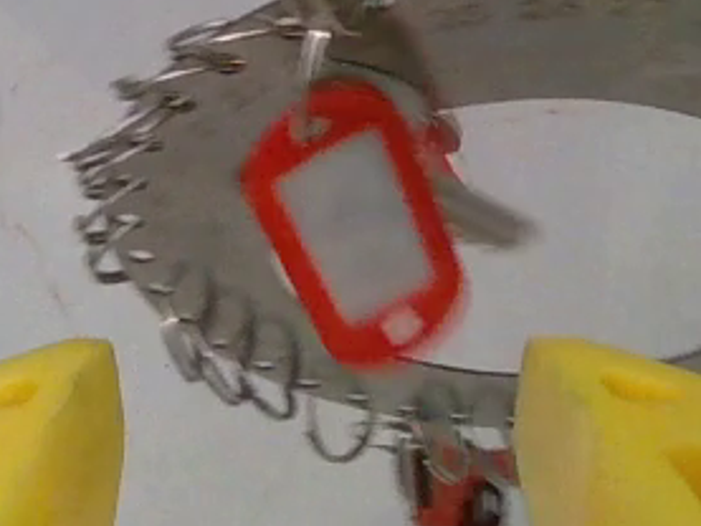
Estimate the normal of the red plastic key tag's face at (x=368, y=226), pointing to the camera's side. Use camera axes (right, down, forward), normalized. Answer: (0.05, 0.54, -0.84)
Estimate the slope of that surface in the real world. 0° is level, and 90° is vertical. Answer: 64°
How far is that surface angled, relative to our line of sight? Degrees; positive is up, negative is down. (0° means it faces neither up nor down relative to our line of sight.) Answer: -31
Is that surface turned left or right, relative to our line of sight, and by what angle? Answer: 5° right
